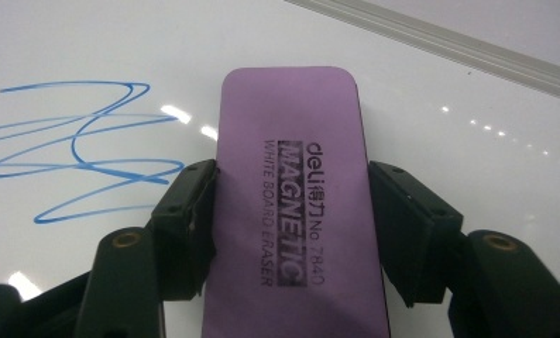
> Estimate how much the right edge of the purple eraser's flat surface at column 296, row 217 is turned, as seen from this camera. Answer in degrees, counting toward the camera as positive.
-4
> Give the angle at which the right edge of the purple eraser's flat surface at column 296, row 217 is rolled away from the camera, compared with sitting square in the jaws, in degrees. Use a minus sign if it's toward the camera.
-3
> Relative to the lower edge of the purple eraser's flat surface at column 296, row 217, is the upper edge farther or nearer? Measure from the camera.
Farther.
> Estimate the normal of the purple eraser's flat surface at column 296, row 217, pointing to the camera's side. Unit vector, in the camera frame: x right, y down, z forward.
x=0.01, y=-0.36, z=-0.93
